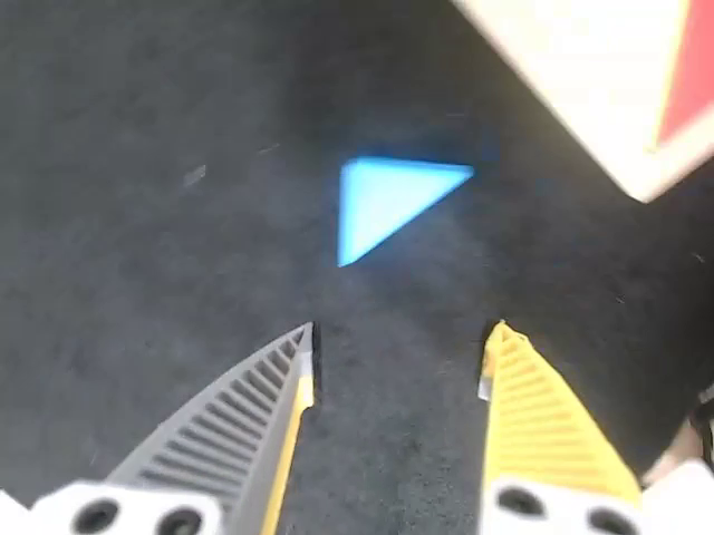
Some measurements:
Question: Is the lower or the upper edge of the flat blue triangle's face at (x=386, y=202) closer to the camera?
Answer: upper

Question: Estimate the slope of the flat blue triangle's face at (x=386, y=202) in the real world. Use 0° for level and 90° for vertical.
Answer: 3°

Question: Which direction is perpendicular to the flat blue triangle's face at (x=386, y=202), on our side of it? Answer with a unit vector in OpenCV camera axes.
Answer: (-0.03, 0.44, -0.90)

